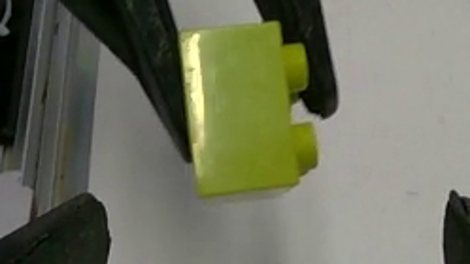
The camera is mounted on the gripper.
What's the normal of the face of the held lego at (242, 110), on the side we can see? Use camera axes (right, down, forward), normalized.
[0.00, -0.17, -0.99]

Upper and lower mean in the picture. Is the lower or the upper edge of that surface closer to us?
Lower.

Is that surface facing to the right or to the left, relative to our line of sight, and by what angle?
1° right.

